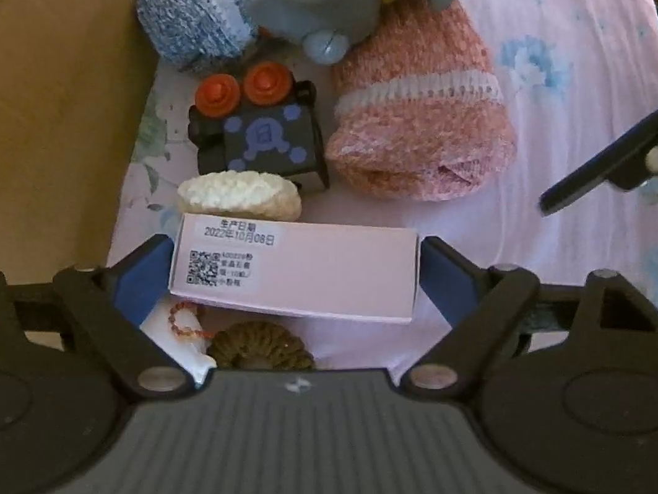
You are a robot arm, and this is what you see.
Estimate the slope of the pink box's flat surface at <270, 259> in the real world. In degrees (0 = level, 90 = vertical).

5°

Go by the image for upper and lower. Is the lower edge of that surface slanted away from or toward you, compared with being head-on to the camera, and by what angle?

10° toward

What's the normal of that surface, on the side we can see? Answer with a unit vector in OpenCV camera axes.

(-0.04, -0.20, -0.98)

